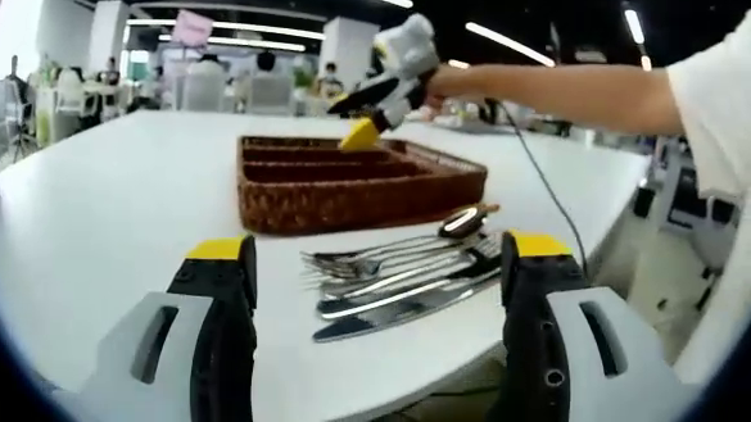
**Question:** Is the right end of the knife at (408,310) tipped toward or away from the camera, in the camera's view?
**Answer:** away from the camera

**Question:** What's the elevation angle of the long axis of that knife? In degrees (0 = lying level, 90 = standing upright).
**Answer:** 0 degrees

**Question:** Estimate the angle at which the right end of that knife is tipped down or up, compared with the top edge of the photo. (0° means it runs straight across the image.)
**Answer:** 18 degrees up

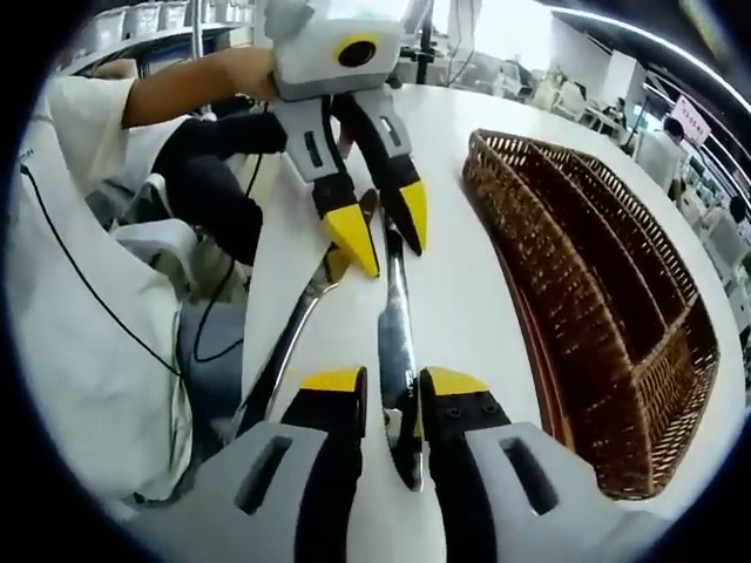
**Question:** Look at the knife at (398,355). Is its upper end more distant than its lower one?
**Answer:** yep

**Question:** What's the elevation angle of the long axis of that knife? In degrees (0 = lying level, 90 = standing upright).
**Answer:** 2 degrees

